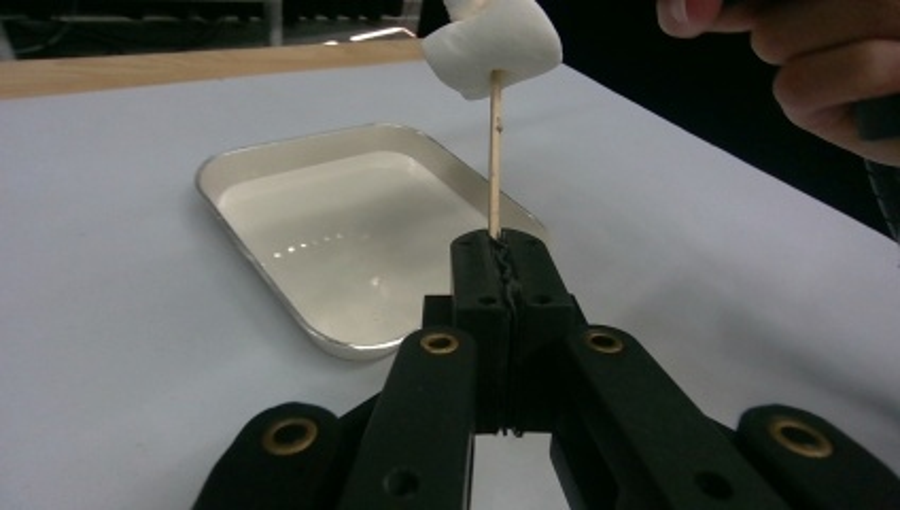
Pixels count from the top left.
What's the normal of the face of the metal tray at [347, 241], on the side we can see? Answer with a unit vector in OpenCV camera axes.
x=0.24, y=-0.71, z=-0.66
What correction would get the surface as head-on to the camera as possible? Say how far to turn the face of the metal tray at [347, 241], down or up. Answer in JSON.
{"turn": "down", "degrees": 47}
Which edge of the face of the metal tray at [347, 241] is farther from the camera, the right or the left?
Right.
